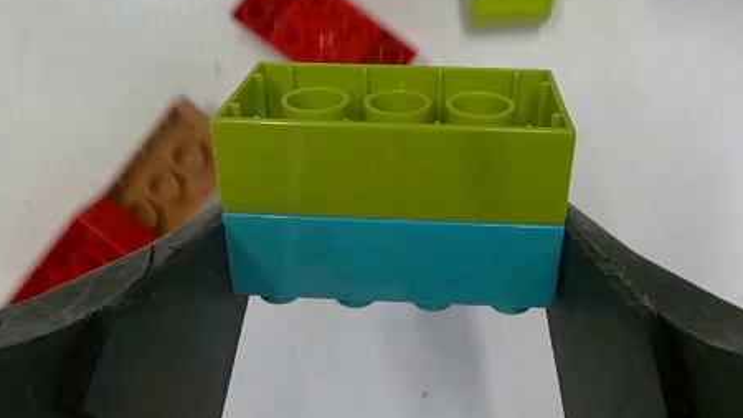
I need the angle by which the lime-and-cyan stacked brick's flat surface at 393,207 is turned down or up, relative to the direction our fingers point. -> 27 degrees up
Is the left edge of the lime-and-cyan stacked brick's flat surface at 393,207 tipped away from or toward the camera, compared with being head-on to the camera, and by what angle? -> 5 degrees away from the camera
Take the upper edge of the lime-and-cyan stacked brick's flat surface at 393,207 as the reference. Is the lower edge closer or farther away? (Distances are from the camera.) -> Farther away
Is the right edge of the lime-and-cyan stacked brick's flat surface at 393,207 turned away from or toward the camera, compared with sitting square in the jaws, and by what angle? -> 2 degrees toward the camera
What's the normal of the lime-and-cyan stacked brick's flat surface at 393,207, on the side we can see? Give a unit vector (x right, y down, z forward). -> x=-0.11, y=0.50, z=-0.86
